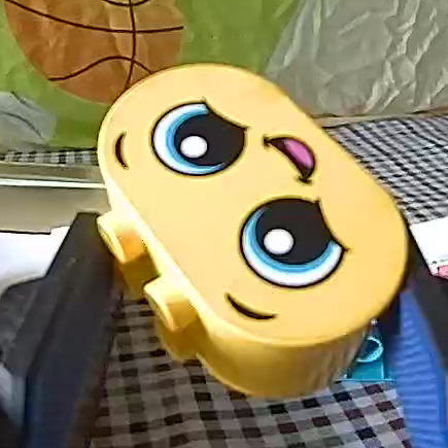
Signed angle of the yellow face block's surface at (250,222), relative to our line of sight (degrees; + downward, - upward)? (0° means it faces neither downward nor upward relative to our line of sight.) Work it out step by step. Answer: Normal (right, down, forward): [0.01, -0.50, -0.87]
Result: -30
